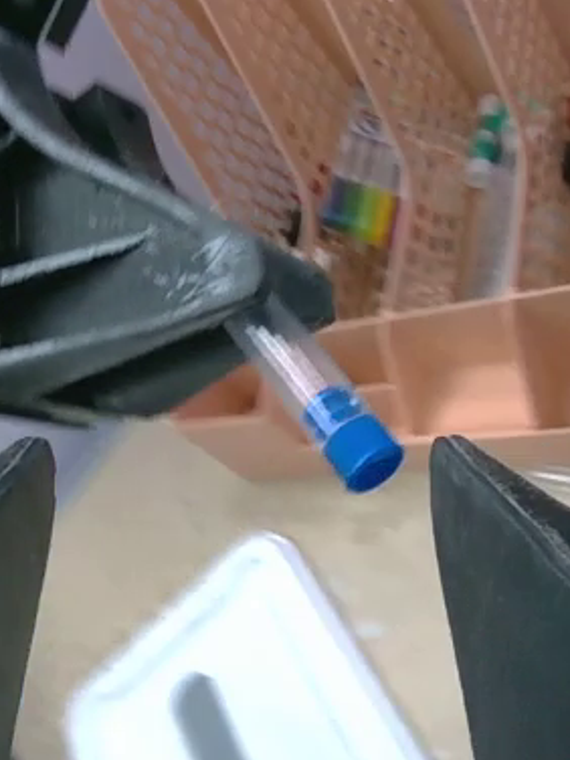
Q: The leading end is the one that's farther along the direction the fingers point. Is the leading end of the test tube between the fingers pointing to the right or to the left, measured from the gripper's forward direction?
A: Left
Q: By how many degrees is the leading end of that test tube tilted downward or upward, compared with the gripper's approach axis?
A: 3 deg down
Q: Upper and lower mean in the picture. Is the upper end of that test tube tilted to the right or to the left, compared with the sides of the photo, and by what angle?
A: 38 deg left
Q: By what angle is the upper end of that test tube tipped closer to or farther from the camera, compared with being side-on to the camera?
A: 33 deg farther
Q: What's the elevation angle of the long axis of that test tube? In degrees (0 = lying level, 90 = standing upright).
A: 12 deg
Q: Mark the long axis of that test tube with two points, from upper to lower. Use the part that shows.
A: column 248, row 306 and column 384, row 482
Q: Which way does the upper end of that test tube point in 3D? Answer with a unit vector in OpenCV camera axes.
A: (-0.50, -0.66, 0.56)
